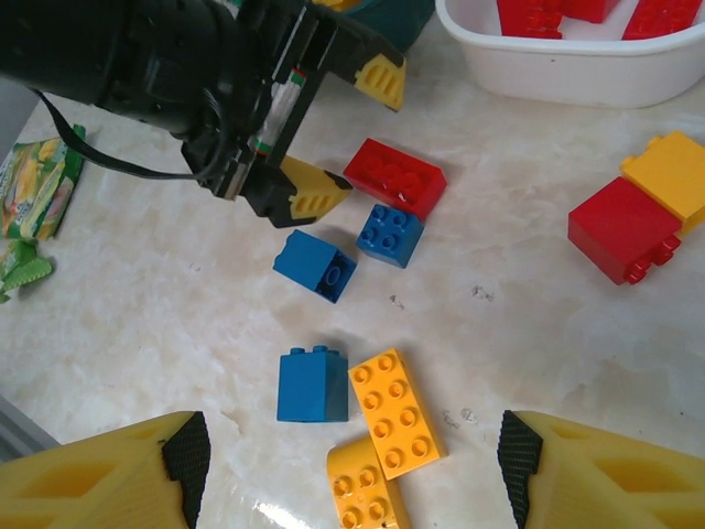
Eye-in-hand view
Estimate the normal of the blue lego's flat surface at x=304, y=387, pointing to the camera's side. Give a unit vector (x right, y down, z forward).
x=-0.41, y=-0.35, z=-0.84
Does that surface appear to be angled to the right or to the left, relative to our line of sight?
Left
